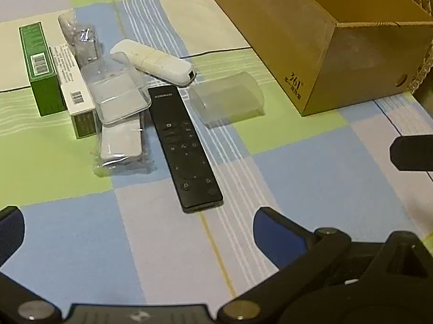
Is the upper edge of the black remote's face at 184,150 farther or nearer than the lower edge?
farther

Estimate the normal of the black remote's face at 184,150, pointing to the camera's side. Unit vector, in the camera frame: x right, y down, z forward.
x=0.17, y=-0.57, z=-0.81

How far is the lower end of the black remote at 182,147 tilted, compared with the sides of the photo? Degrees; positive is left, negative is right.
-20

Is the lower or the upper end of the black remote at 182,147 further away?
upper

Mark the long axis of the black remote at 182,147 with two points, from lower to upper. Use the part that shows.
205,209 and 159,84

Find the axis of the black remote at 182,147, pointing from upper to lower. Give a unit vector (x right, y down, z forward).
x=0.33, y=0.80, z=-0.50

